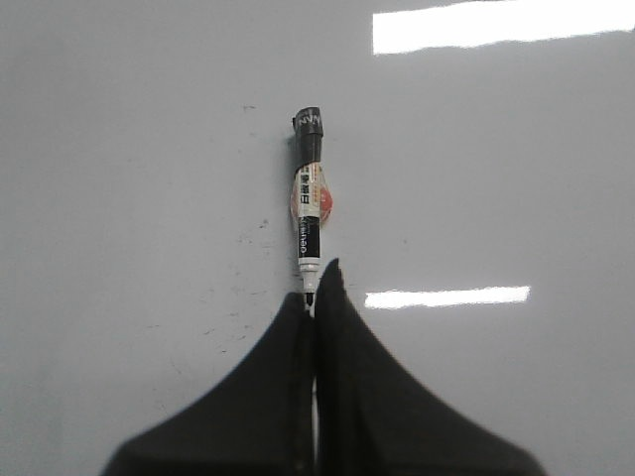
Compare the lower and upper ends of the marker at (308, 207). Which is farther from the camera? Upper
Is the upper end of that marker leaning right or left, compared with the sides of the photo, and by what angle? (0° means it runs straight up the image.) 0 degrees
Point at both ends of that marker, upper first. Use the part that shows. (307, 107) and (308, 306)
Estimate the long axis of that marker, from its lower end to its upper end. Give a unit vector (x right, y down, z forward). (-0.01, -0.98, 0.19)
